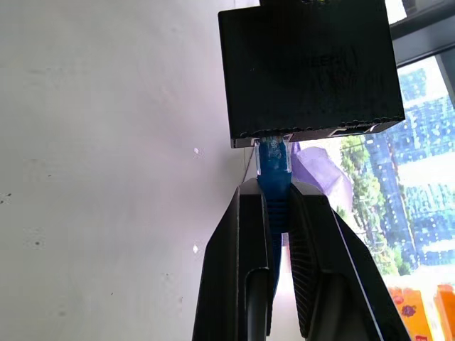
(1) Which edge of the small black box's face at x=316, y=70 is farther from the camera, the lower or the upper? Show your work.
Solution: Normal (right, down, forward): (-0.11, -0.09, -0.99)
Result: The upper edge.
